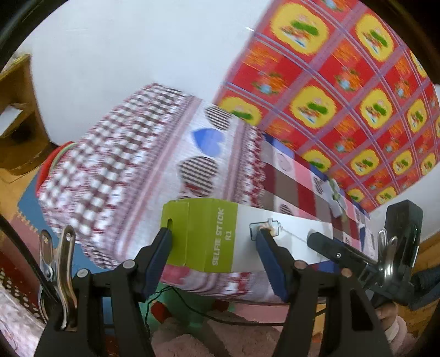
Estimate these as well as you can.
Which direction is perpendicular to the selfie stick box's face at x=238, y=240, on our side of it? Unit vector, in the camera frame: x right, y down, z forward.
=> (0.52, -0.29, -0.81)
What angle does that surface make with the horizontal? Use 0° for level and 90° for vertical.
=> 14°
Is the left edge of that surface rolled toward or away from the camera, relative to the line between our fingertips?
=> toward
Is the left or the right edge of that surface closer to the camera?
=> left
